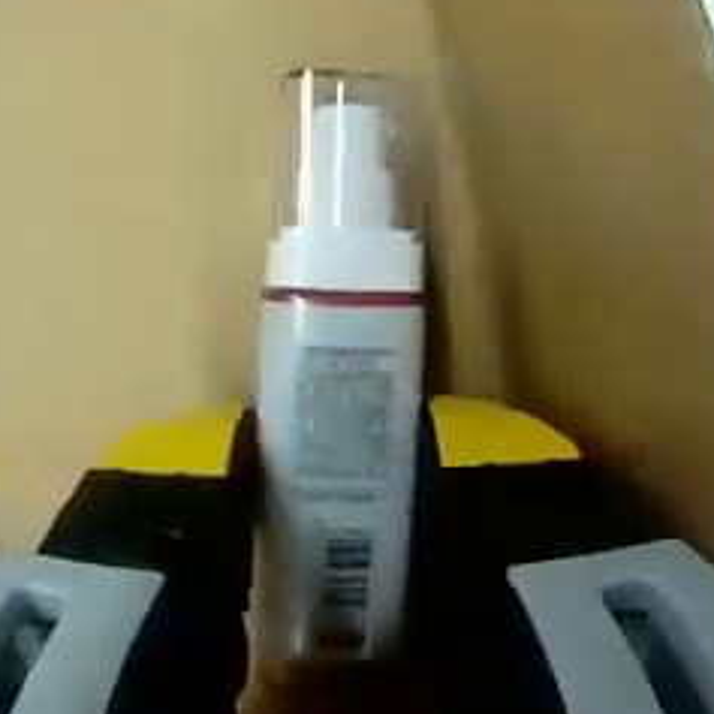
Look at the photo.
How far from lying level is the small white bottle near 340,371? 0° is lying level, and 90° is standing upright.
9 deg
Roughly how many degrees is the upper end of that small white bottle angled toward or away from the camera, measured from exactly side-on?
away by 2 deg
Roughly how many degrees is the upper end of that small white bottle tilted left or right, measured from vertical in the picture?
right by 1 deg
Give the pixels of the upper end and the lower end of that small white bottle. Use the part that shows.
342,71 and 336,665
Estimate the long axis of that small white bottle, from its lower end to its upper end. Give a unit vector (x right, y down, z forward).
[0.00, -1.00, 0.06]
